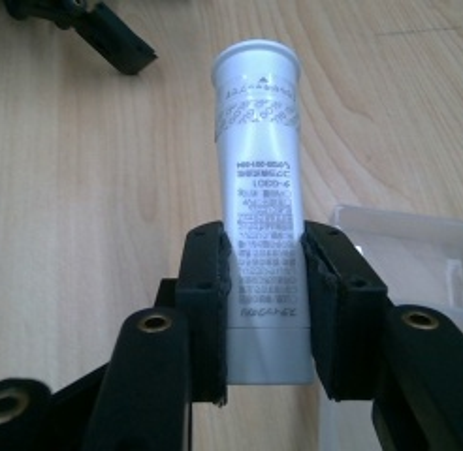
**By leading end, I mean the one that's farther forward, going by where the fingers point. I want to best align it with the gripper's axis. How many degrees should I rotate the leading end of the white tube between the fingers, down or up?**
turn it 54 deg down

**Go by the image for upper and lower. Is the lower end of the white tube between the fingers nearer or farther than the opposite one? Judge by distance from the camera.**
nearer

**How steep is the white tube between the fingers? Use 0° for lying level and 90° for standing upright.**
9 deg

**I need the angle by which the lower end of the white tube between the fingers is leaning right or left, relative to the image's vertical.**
4 deg right

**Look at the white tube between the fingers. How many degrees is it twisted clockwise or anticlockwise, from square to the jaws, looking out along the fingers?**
3 deg anticlockwise

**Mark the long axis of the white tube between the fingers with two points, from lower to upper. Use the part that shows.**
(273, 384) and (251, 40)

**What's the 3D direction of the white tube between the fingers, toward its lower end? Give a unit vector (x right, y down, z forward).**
[0.04, 0.95, -0.31]

